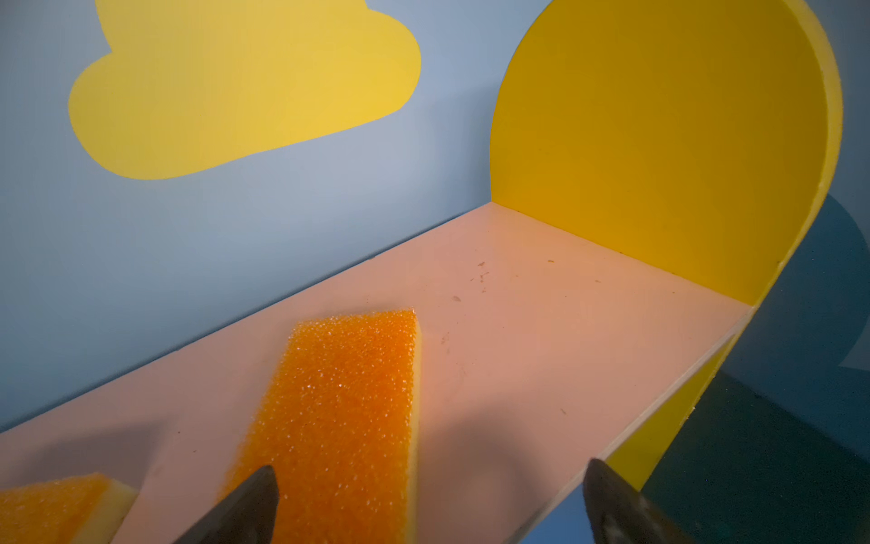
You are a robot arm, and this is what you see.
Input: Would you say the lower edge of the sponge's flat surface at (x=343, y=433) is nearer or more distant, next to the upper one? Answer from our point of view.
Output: nearer
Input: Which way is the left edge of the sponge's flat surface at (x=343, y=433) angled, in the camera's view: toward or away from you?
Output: away from me
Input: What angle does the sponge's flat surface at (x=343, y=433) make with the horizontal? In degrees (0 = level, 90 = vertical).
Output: 0°
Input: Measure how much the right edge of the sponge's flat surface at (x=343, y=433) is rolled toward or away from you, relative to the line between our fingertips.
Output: 9° toward me
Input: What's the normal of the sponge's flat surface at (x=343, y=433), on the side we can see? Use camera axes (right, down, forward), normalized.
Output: [-0.14, -0.80, -0.58]
